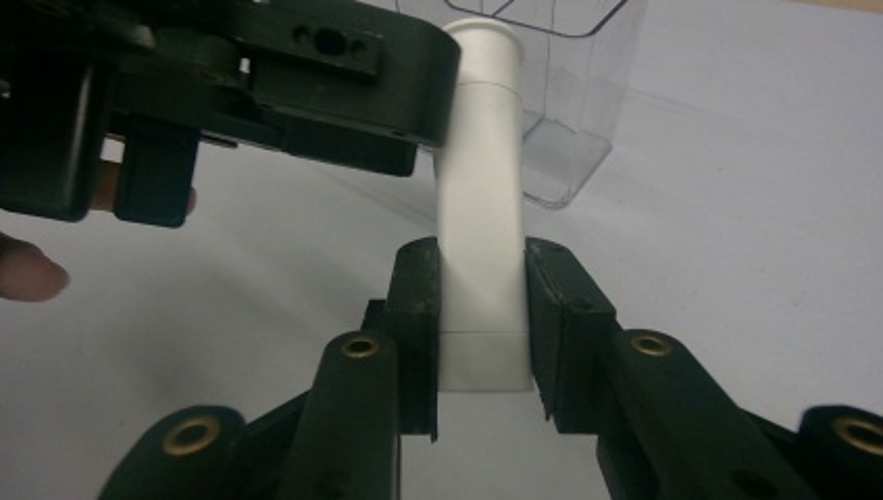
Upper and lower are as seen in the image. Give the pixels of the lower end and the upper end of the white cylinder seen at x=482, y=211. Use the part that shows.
x=479, y=391 and x=484, y=19
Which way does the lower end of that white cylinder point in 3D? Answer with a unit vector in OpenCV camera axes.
[-0.03, 0.98, -0.17]
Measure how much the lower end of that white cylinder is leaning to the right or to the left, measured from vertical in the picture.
1 degree to the left
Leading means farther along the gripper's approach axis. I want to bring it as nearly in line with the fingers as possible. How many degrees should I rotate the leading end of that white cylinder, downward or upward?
turn it 62 degrees downward
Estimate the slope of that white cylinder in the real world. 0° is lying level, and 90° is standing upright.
26 degrees
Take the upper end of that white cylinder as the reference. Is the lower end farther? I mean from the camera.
nope
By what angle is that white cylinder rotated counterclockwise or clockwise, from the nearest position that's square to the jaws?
2 degrees clockwise
